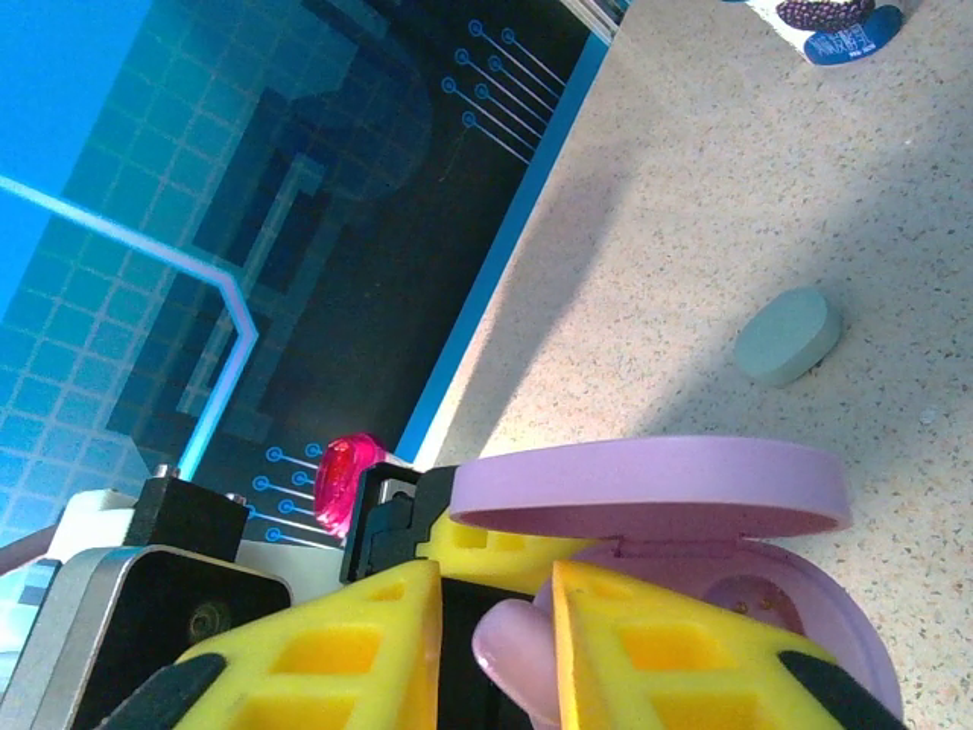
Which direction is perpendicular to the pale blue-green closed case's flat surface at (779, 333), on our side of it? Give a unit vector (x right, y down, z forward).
[-0.78, -0.36, -0.51]
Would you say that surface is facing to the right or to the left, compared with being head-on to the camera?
left
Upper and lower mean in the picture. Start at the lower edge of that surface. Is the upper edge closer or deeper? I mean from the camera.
deeper
